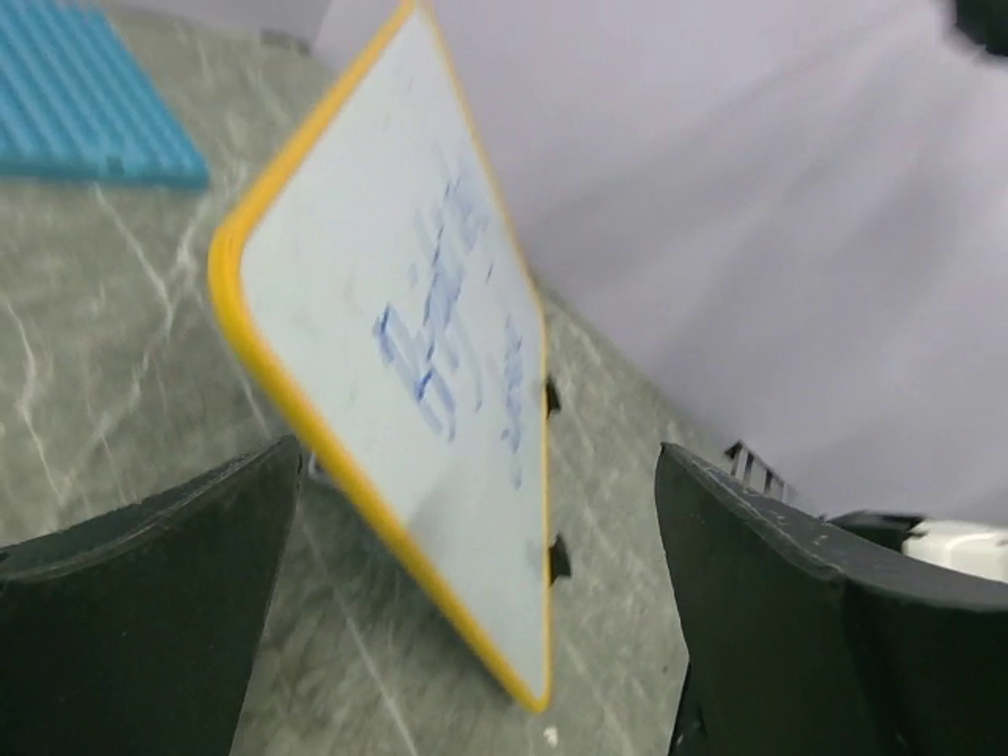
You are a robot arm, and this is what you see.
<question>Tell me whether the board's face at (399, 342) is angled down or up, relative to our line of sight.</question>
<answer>Up.</answer>
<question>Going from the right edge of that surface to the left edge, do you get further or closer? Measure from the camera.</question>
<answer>Closer.</answer>
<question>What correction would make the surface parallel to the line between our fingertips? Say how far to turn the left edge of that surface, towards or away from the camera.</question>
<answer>Turn it 70° away from the camera.</answer>
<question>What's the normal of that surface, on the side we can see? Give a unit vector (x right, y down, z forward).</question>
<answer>(0.94, -0.23, -0.25)</answer>
